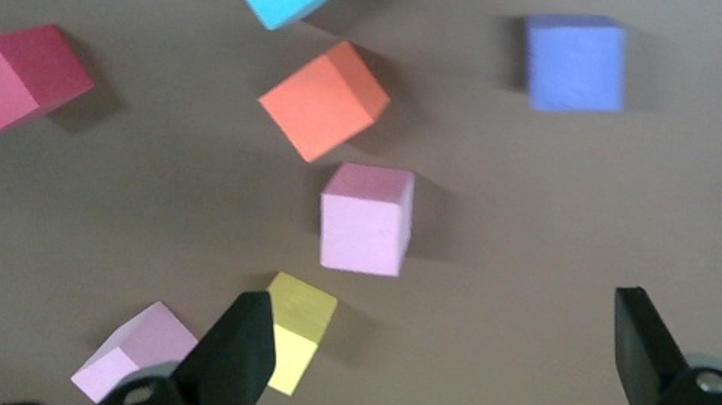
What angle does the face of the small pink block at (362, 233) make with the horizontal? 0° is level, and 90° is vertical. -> 1°
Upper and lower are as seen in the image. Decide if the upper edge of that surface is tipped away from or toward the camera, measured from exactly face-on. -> toward
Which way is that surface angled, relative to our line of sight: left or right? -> left
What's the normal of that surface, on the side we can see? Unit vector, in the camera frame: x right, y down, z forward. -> [-0.25, 0.42, -0.87]
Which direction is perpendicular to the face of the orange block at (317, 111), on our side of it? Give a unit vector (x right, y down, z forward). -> [-0.26, 0.42, -0.87]
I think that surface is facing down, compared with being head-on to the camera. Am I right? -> yes
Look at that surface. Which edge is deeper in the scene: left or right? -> left
